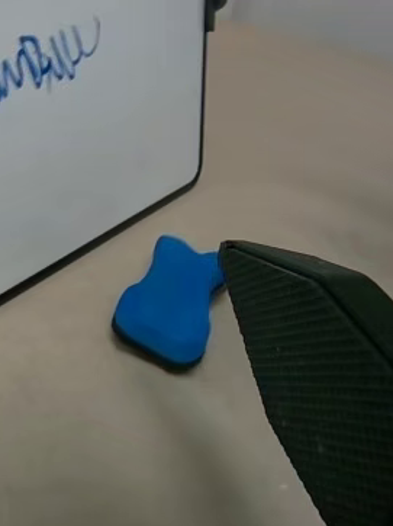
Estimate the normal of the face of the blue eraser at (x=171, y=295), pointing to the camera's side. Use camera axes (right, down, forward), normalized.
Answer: [0.19, -0.79, -0.58]
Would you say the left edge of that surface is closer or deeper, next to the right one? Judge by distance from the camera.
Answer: closer
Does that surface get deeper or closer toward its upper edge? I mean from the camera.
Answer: deeper
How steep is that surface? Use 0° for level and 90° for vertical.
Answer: 4 degrees
